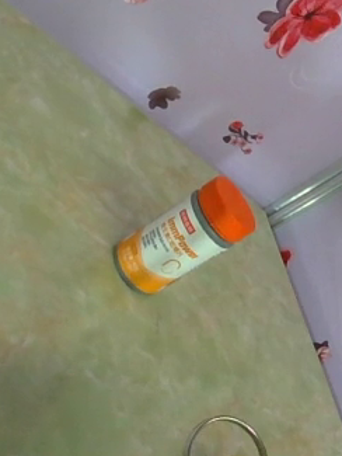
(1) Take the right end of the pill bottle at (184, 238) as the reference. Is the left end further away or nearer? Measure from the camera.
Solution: further away
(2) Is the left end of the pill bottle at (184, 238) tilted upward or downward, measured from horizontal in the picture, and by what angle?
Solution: downward by 37 deg
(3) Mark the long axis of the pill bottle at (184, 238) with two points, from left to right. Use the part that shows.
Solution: (125, 282) and (242, 194)
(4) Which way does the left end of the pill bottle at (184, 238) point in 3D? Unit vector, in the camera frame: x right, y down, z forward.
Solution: x=-0.74, y=0.57, z=0.37
